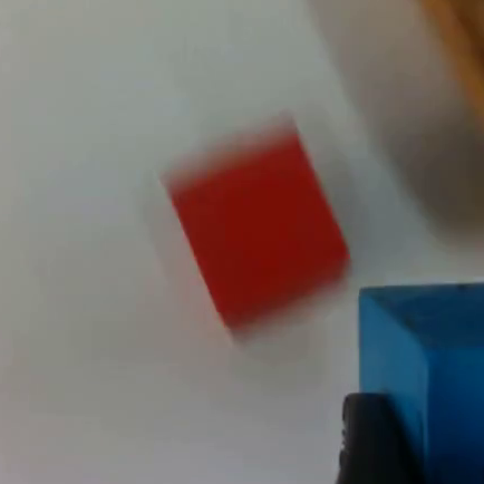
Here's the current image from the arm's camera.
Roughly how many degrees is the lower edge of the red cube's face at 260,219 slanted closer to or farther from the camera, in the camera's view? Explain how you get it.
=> Normal (right, down, forward): x=-0.13, y=-0.10, z=-0.99
Result: 8° closer.
